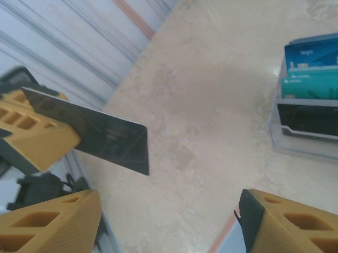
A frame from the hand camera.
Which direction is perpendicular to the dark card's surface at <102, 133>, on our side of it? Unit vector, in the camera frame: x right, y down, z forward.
(-0.34, 0.64, -0.69)
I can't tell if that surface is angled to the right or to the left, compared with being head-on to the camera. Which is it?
to the left
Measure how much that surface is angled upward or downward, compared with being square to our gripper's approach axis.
downward by 15°
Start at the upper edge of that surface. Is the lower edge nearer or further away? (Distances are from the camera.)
further away
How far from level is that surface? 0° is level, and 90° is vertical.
68°
